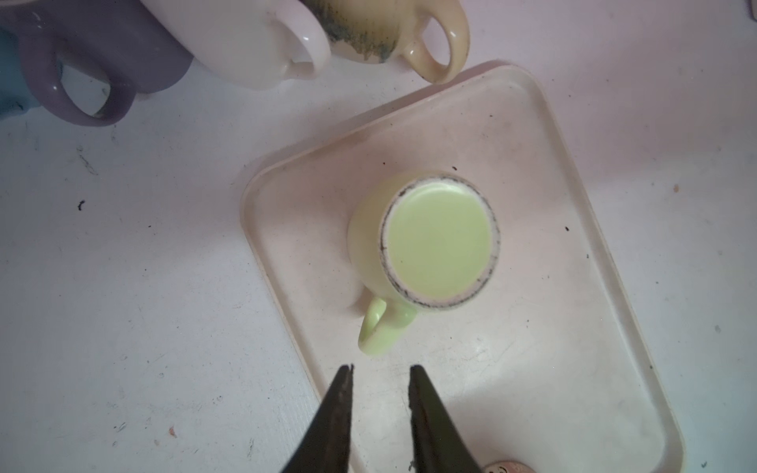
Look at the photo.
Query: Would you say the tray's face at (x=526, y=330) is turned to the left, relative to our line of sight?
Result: no
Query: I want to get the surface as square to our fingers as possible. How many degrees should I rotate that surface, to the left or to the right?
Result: turn it left by 7°
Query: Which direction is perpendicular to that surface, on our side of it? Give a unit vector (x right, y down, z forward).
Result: x=0.11, y=0.00, z=-0.99
